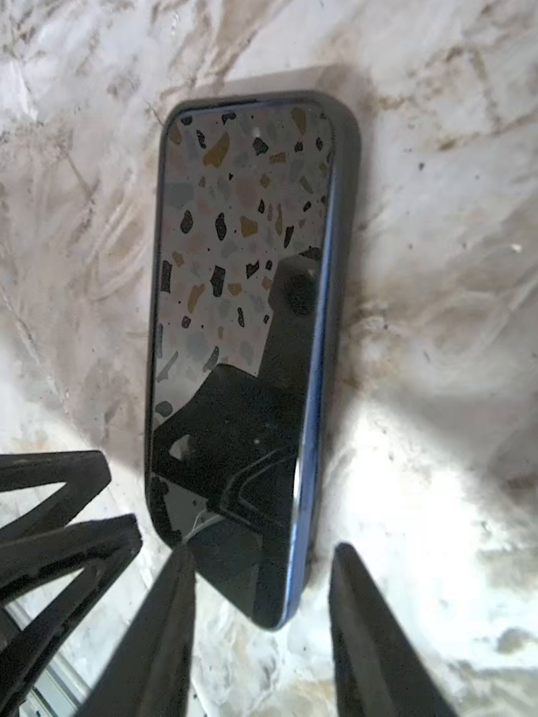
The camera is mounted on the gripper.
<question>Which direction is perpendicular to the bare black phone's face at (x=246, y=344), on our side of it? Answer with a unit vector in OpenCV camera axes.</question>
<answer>x=-0.60, y=0.17, z=-0.78</answer>
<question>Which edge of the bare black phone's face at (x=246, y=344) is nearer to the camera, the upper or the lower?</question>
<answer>upper</answer>
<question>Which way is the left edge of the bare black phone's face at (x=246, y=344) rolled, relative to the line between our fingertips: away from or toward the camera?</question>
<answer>away</answer>
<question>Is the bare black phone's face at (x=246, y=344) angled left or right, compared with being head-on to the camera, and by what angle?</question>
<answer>40 degrees left</answer>
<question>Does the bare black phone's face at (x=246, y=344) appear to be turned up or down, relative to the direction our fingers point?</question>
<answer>up</answer>
